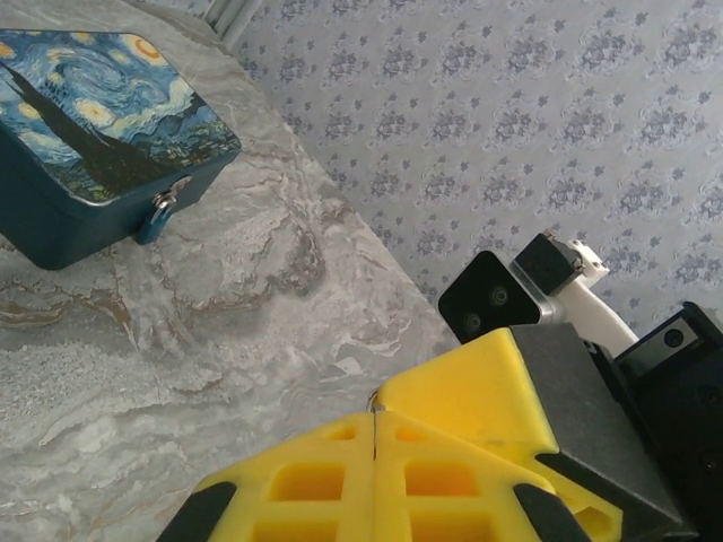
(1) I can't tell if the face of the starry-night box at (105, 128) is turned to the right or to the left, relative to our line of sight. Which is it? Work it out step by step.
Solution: Normal (right, down, forward): (0.70, -0.51, -0.50)
Result: To the right.
